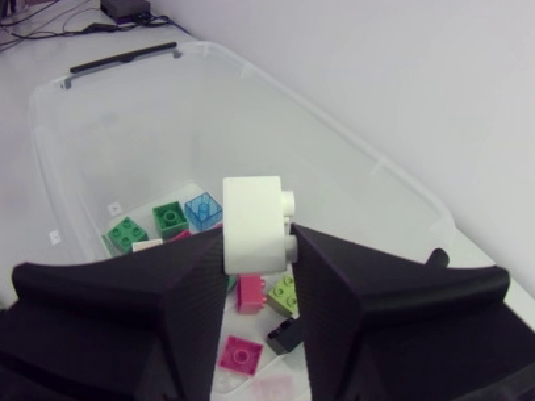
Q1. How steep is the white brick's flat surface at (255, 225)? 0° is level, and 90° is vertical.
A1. 29 degrees

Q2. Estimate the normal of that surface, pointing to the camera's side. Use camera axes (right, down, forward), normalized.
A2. [0.03, -0.20, -0.98]

